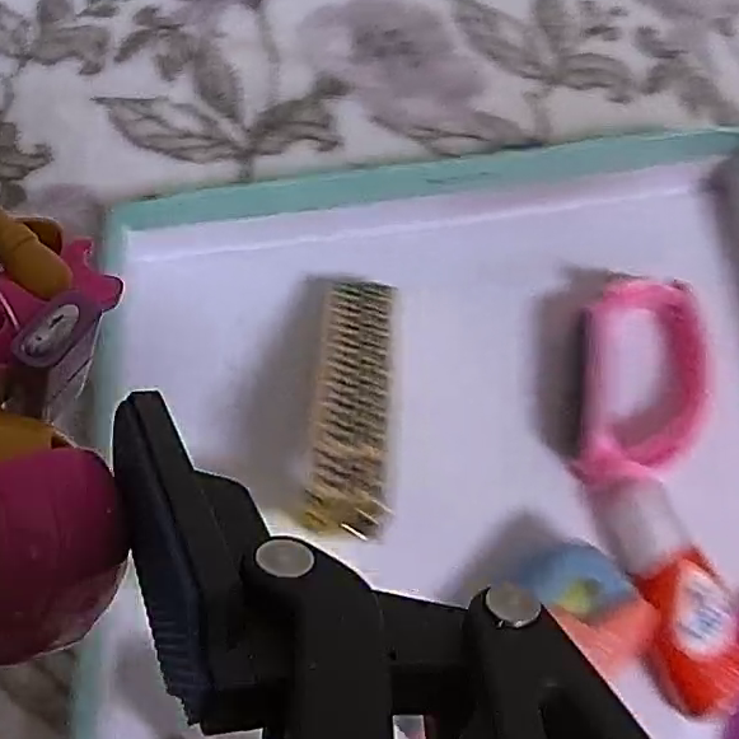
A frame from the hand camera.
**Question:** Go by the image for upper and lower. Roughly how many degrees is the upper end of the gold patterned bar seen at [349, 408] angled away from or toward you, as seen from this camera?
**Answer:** Away by 42°

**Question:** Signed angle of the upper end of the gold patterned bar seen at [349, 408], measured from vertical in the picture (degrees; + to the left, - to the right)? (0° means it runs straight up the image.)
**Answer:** -5

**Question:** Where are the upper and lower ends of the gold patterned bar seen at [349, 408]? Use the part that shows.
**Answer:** [357, 277] and [335, 538]

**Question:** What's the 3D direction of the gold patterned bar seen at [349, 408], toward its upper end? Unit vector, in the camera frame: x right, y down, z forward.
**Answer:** [0.02, -0.73, 0.69]

